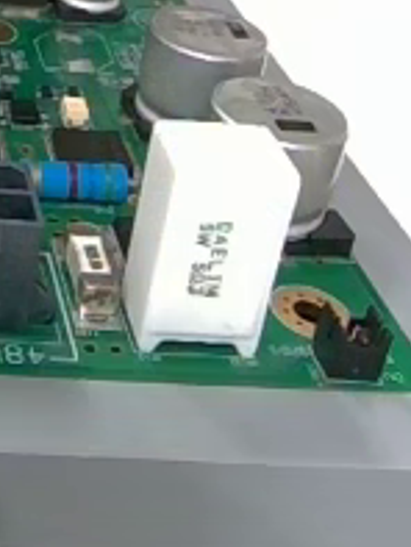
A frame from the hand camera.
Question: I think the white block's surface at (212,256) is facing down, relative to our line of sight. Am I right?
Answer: yes

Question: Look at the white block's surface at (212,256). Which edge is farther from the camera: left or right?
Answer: the right edge

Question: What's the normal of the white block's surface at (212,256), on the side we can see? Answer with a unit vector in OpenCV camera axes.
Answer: (0.25, 0.56, -0.79)

